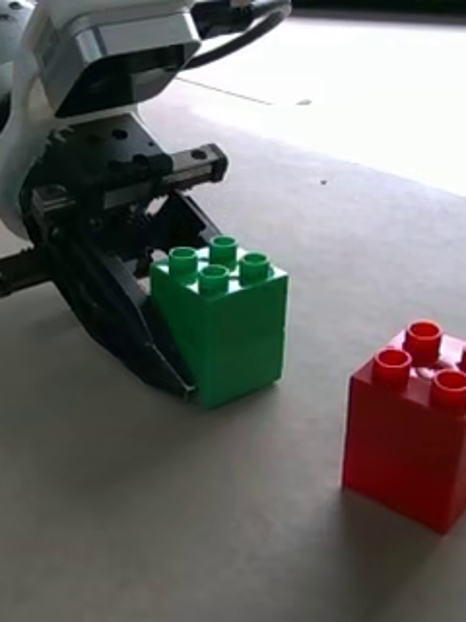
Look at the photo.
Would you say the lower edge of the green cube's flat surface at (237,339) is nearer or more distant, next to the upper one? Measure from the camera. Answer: more distant
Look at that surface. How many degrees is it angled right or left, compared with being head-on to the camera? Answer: right by 31 degrees
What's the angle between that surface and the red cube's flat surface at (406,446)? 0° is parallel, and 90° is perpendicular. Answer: 66 degrees
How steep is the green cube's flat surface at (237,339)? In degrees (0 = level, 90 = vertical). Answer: 87 degrees
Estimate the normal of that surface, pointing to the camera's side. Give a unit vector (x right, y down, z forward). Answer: x=0.46, y=0.41, z=-0.79
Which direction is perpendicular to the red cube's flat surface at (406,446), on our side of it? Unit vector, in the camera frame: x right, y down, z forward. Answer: x=-0.62, y=0.25, z=-0.74
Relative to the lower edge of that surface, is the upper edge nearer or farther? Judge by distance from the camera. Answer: nearer
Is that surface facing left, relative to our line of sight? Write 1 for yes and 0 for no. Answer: 1
